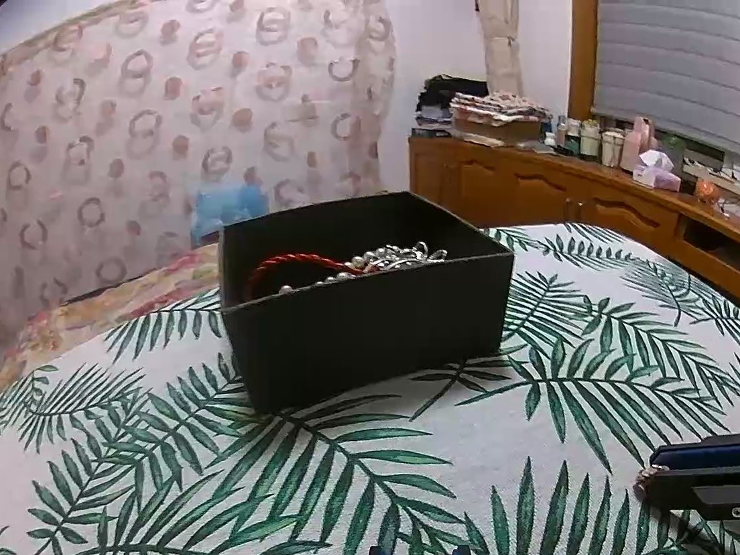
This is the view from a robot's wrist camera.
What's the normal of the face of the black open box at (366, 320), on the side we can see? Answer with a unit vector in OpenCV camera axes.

x=0.32, y=0.41, z=-0.86

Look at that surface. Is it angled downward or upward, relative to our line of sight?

Down

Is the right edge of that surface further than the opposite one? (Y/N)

Y

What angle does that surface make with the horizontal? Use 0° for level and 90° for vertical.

89 deg

